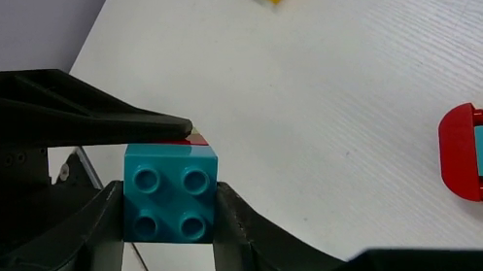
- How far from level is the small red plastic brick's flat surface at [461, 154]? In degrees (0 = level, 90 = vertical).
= 2 degrees
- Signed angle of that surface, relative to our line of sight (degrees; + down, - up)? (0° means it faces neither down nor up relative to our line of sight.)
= -8
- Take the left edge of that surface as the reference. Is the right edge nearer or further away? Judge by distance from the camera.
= nearer
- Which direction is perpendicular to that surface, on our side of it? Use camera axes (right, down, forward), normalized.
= x=-0.61, y=-0.17, z=-0.77
